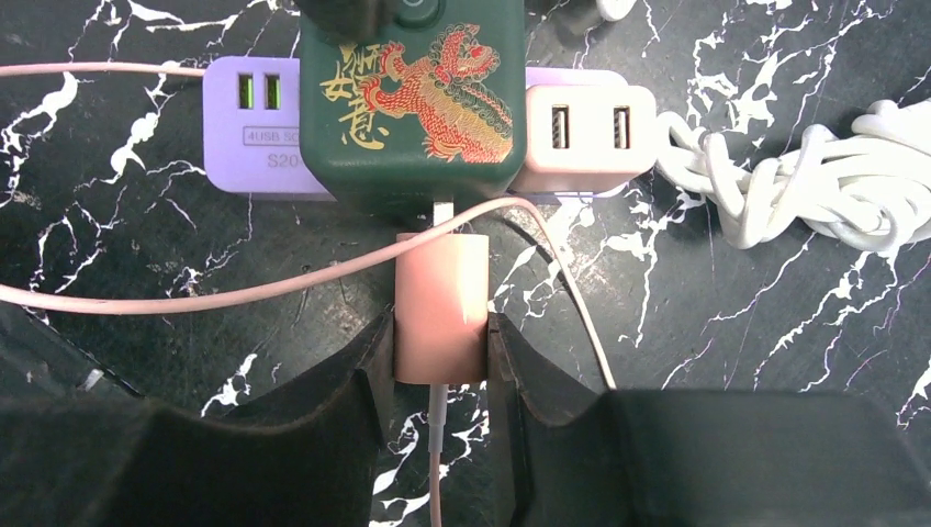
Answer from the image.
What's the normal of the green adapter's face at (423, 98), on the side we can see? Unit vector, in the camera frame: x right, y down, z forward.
(0.06, -0.04, -1.00)
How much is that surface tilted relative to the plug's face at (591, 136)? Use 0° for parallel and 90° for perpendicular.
3°
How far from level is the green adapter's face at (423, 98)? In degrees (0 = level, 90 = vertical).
6°
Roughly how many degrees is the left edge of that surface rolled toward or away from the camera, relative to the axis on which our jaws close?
Toward by 3°
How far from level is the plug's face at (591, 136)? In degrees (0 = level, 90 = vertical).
4°
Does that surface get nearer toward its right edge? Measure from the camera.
No
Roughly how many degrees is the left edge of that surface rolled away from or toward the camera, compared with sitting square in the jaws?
Toward by 5°
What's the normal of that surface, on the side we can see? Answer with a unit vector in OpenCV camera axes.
(0.10, 0.00, -0.99)
